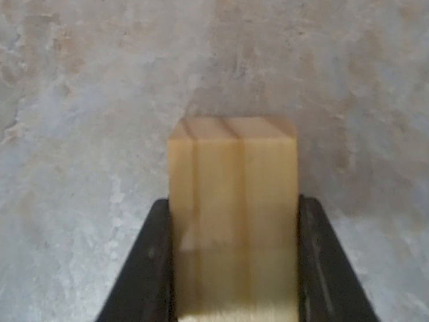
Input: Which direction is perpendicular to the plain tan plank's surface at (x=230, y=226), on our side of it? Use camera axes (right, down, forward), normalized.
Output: x=-0.07, y=0.29, z=-0.95
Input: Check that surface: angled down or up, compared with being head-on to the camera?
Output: down
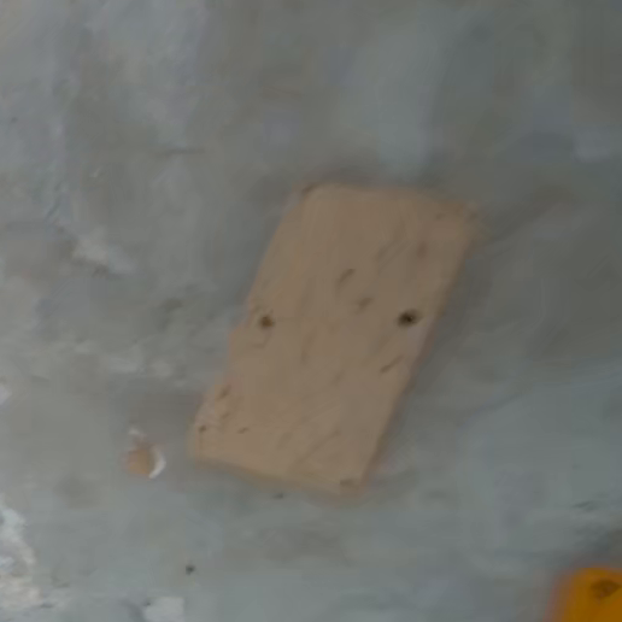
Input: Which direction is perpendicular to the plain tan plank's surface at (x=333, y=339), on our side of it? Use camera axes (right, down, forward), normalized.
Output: x=0.08, y=-0.30, z=-0.95
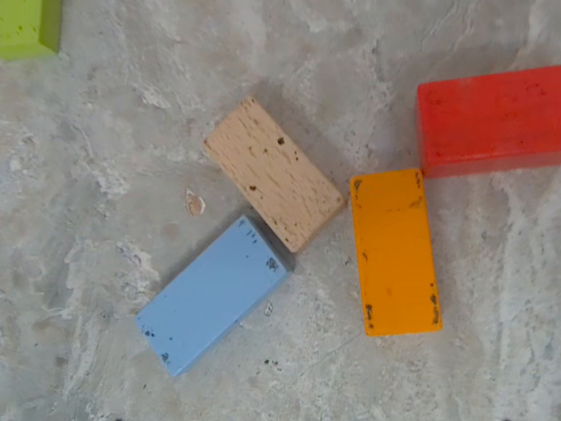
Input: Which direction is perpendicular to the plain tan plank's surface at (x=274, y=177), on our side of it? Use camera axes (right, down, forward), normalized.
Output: x=-0.21, y=-0.09, z=-0.97
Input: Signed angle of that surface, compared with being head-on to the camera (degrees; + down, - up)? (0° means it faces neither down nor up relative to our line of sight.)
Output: -9
